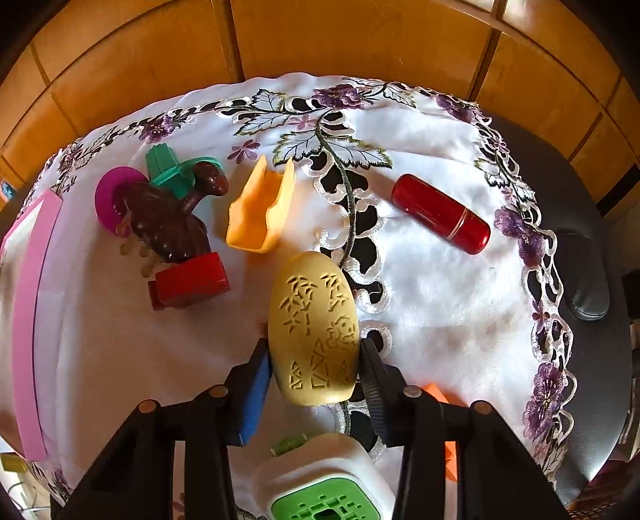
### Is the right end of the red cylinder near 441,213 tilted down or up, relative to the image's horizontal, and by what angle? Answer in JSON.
{"direction": "down", "degrees": 32}

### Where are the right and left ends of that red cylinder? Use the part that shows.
486,244 and 393,185

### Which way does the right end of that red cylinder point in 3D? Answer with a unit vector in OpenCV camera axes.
(0.78, 0.53, -0.33)

